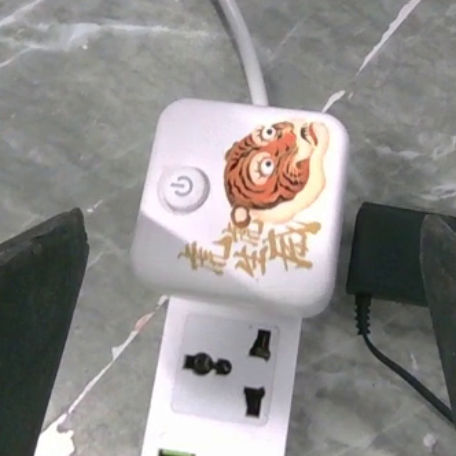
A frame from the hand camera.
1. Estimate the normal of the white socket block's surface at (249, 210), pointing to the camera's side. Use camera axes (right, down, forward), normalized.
[-0.15, -0.17, -0.97]
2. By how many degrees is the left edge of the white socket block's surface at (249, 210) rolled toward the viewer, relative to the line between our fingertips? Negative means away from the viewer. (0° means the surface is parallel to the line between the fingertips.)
-4
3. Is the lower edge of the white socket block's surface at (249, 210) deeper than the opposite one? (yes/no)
No
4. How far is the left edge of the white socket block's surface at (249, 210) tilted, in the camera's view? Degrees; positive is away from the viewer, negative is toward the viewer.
7
